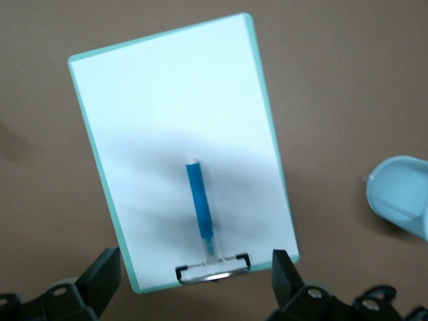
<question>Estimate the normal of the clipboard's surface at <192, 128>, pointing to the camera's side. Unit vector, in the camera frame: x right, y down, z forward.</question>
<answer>x=-0.03, y=0.12, z=-0.99</answer>
